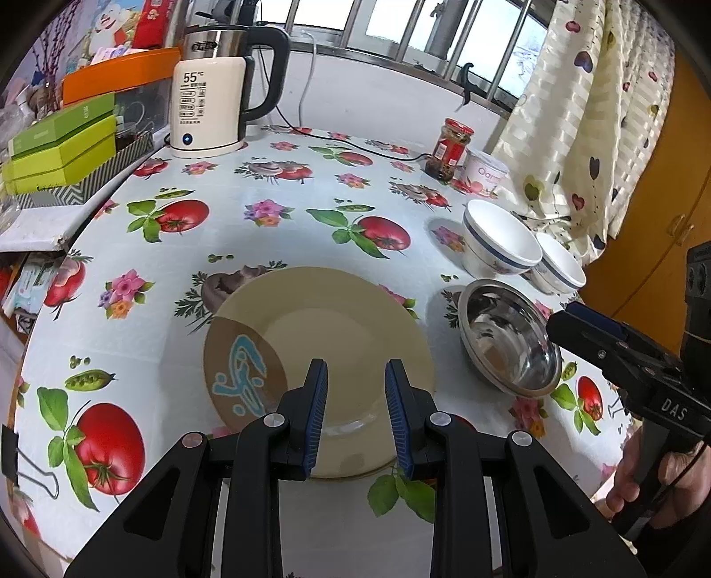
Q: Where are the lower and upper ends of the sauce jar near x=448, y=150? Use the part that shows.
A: x=435, y=179 and x=460, y=122
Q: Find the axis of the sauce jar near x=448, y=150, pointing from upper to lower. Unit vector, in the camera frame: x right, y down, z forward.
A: (-0.24, 0.65, 0.72)
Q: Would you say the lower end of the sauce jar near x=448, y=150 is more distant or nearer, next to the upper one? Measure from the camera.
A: more distant
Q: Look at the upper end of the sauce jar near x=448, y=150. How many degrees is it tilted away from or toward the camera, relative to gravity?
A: 1° toward
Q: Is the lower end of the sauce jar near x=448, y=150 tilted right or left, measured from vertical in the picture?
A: left
